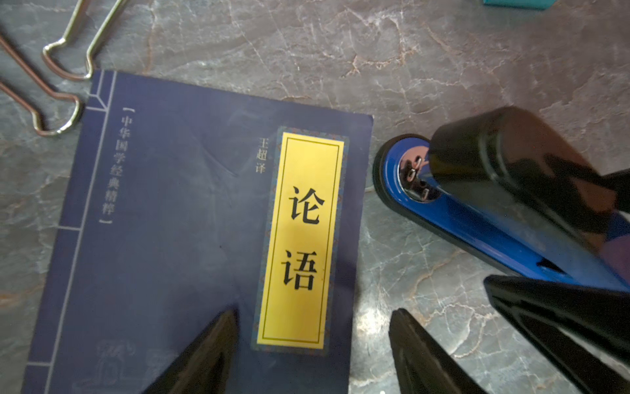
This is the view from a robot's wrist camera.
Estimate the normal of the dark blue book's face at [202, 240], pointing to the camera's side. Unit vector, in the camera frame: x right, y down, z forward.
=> x=0.14, y=-0.09, z=-0.99
